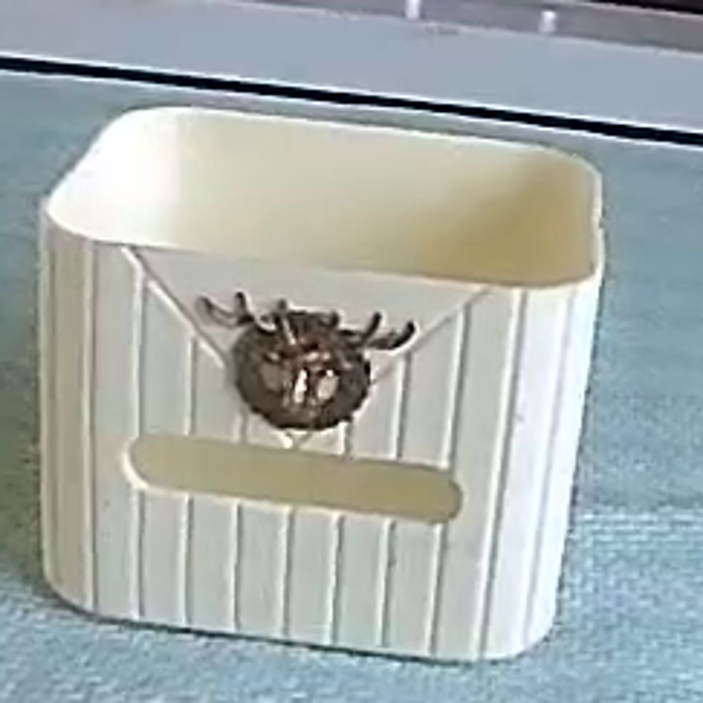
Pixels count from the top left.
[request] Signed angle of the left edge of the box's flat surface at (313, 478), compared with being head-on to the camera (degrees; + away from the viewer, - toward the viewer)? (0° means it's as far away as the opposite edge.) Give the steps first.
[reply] Normal (right, down, forward): [-0.12, 0.43, -0.90]
Result: 9
